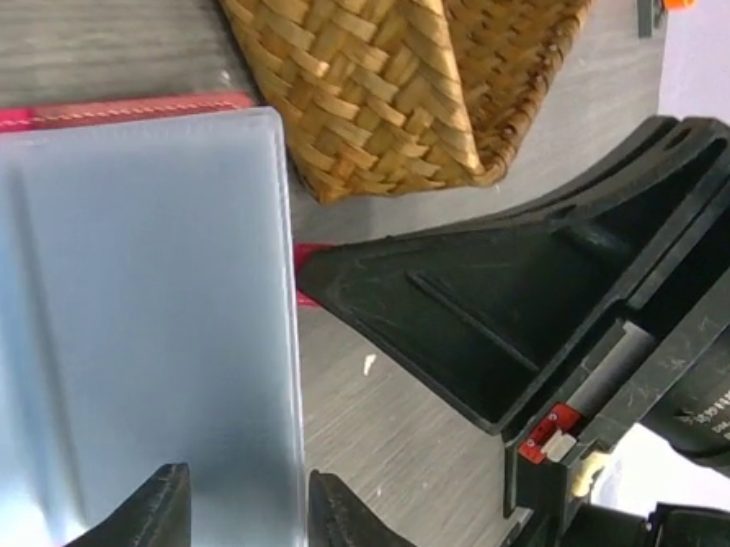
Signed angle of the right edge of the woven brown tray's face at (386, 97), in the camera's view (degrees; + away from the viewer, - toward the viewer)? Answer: -18
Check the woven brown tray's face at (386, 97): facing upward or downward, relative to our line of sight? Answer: Down.
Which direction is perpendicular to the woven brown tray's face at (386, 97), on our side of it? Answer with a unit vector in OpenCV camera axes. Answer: [-0.28, 0.71, -0.64]
